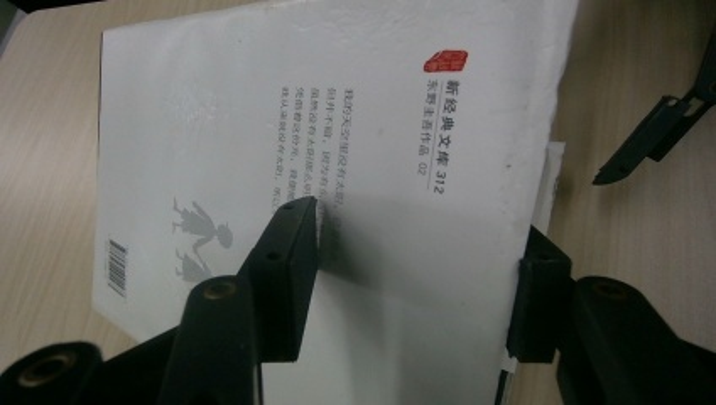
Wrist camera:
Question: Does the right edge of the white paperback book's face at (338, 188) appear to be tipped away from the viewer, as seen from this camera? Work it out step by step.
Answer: Normal (right, down, forward): (-0.52, 0.02, -0.85)
Result: Nope

